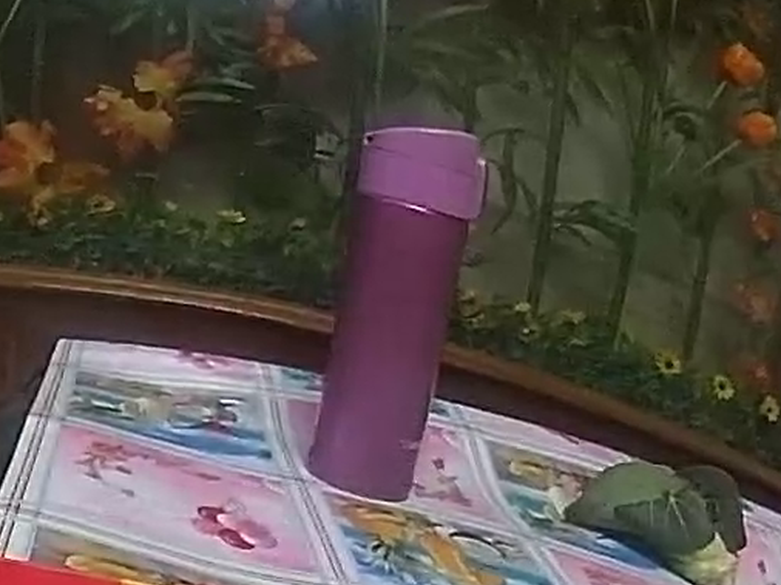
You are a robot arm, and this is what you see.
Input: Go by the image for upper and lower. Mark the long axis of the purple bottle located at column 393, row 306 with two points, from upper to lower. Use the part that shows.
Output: column 424, row 121 and column 351, row 493
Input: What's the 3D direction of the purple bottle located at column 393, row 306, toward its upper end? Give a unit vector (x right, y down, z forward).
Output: x=0.24, y=-0.97, z=-0.09
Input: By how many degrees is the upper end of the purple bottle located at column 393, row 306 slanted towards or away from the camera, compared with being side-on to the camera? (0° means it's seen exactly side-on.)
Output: Towards the camera by 6 deg
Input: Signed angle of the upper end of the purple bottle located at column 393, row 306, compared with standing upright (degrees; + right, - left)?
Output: -2
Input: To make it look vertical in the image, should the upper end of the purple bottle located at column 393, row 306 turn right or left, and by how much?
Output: Turn it left by 11 deg
